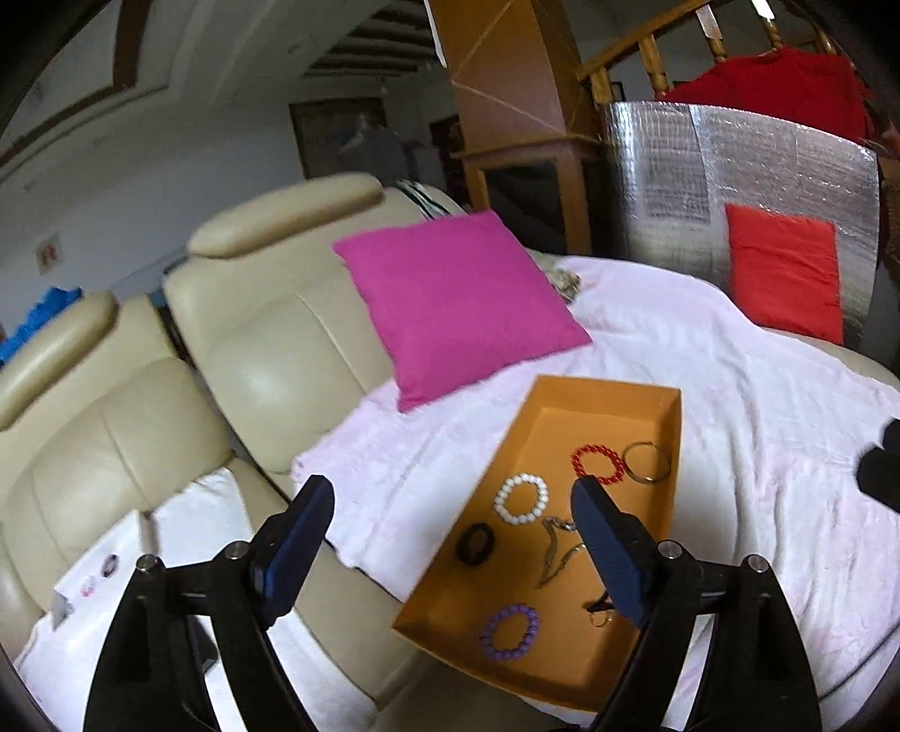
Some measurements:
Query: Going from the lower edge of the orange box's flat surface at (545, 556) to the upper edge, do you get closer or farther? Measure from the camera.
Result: Farther
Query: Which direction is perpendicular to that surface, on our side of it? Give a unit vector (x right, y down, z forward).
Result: (-0.24, -0.82, -0.52)
